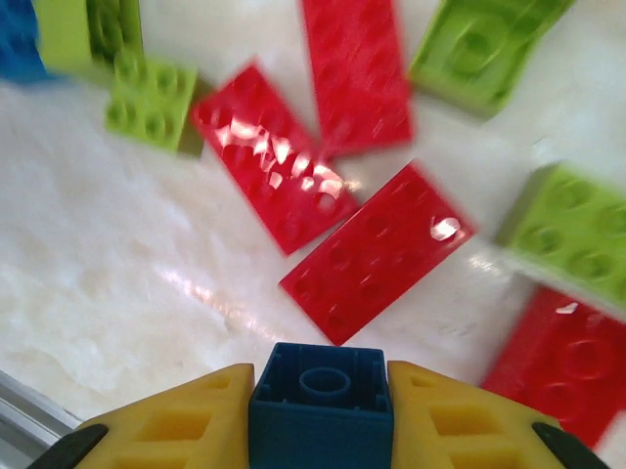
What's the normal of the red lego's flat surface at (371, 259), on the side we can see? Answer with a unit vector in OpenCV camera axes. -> [-0.20, 0.02, -0.98]
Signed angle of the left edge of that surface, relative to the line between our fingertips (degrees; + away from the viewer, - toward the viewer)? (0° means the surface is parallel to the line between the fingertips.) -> 12
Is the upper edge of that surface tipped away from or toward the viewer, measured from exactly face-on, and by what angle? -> 5° toward the viewer
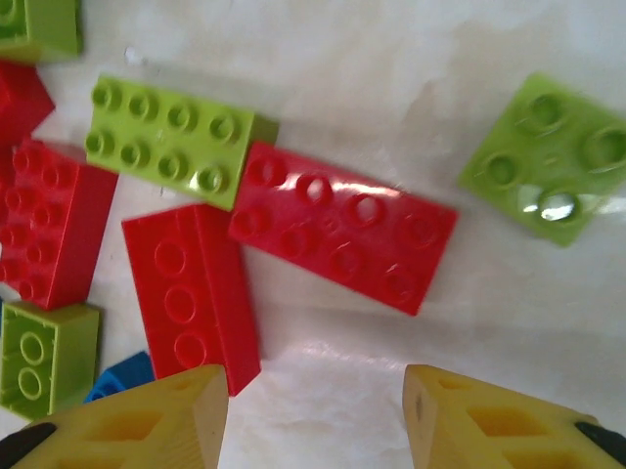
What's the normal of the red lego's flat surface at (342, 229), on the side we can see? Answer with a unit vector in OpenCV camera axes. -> [-0.31, 0.05, -0.95]
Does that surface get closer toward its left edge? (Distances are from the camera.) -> No
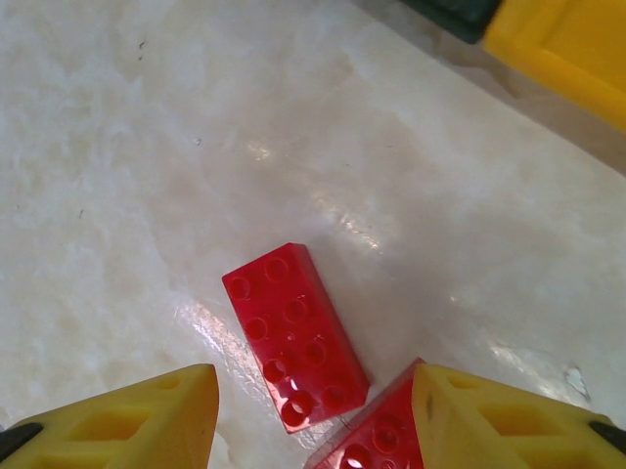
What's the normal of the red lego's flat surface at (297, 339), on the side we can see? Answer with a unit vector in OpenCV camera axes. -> [-0.20, -0.11, -0.97]
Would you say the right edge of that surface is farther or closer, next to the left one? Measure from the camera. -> Closer
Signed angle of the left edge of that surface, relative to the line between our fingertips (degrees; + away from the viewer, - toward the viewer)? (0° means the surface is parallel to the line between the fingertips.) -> 12
